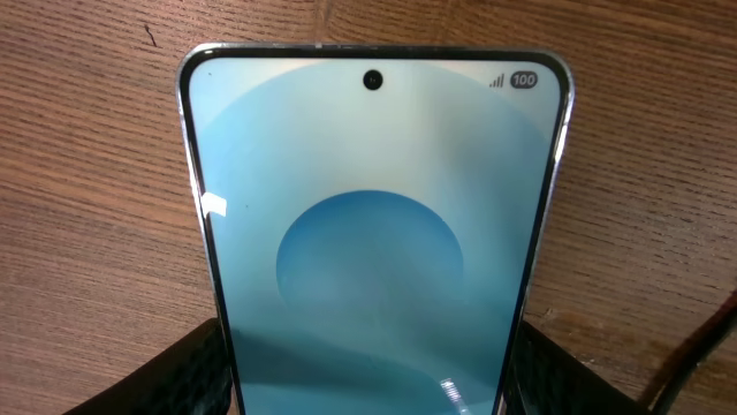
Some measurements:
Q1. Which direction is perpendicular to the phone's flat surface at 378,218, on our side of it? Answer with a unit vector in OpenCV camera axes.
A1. x=-0.03, y=0.38, z=-0.93

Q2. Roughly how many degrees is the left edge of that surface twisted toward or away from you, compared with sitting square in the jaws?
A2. 2° away from me

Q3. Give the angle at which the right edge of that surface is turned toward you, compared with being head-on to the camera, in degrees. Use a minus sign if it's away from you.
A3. 1

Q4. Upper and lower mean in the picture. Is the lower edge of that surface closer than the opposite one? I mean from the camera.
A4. nope

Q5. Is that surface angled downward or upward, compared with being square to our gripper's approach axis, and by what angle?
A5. 4° upward

